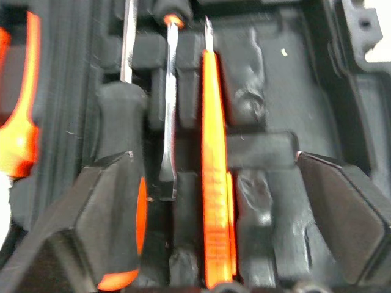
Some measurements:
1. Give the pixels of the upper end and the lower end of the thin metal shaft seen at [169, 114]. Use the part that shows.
[172, 23] and [167, 197]
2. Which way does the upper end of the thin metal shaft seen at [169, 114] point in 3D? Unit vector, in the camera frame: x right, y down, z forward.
(0.01, -0.98, 0.20)
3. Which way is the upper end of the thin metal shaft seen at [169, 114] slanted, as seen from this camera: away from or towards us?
away
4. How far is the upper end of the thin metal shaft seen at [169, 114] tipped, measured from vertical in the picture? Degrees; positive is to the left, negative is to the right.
-2
